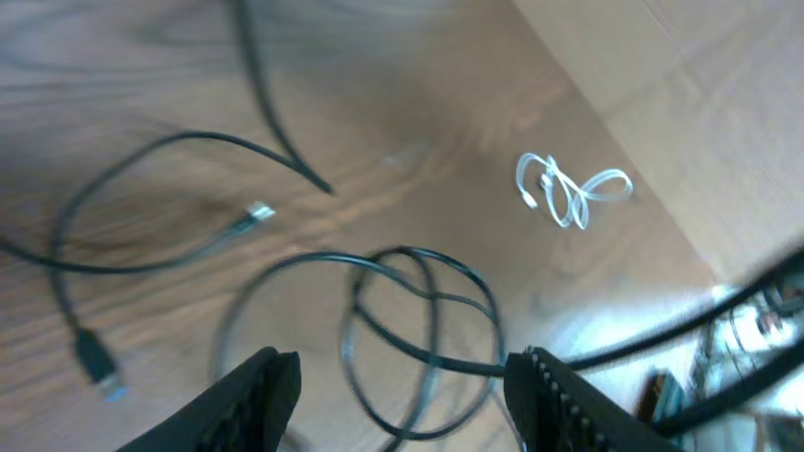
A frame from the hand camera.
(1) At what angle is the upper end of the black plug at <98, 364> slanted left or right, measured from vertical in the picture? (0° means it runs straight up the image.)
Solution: left by 31°
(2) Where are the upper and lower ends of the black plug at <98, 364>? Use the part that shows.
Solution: <78, 330> and <118, 398>
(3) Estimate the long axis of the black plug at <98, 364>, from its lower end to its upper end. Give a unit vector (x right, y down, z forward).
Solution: x=-0.55, y=-0.83, z=0.06
